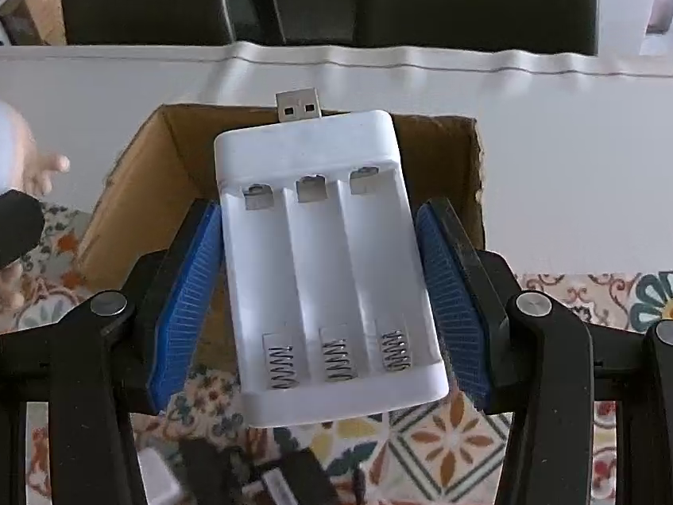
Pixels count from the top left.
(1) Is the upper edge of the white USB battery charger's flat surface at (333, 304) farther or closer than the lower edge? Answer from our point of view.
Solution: Farther
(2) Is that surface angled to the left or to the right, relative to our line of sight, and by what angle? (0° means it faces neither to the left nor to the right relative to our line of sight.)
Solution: 1° left
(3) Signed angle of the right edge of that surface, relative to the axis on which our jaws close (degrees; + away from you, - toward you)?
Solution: -3
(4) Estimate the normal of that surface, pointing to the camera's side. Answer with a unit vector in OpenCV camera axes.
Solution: [-0.02, -0.31, -0.95]
